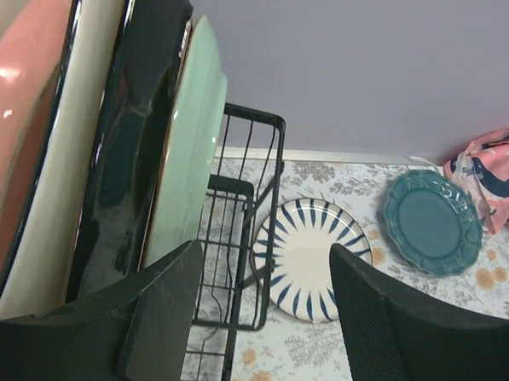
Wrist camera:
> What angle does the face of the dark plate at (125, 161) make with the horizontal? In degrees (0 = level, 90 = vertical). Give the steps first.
Normal (right, down, forward): (0.86, 0.15, -0.48)
Up: (0.20, -0.38, -0.91)
Result: 57°
